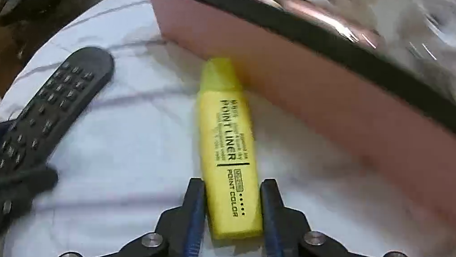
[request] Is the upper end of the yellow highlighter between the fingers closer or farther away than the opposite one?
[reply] Farther away
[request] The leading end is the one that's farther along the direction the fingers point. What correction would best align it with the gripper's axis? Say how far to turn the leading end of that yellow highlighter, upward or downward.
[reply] Turn it down by 38°
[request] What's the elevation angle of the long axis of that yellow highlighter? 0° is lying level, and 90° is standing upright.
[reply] 1°
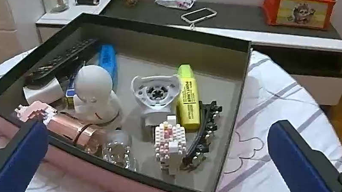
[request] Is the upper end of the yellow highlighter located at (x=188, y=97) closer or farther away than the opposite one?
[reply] Farther away
